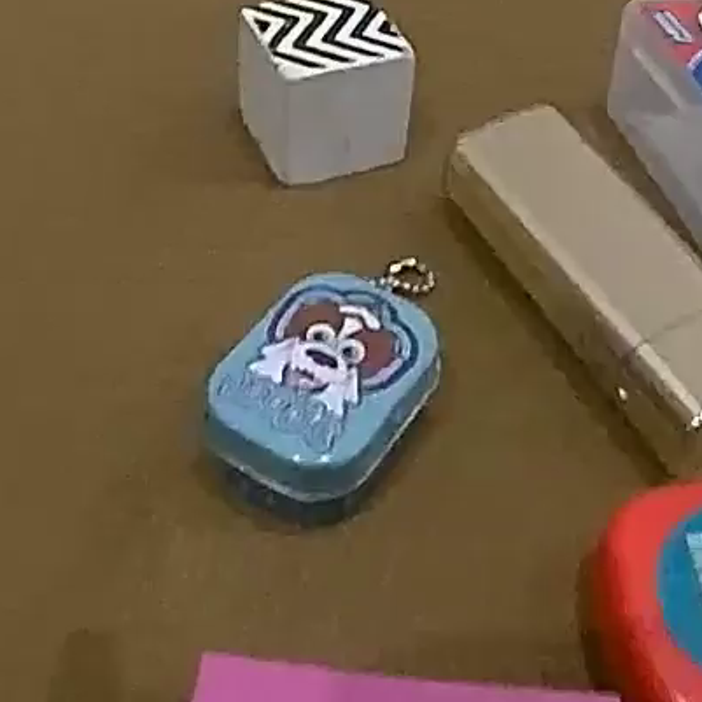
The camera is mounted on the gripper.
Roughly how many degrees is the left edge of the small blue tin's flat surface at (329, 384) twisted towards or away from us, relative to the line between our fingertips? 7 degrees towards us
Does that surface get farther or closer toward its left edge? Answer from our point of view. closer
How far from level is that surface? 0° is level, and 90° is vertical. 5 degrees
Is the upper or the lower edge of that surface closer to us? the lower edge
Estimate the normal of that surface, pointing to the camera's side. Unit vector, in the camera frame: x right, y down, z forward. x=0.13, y=-0.61, z=-0.78
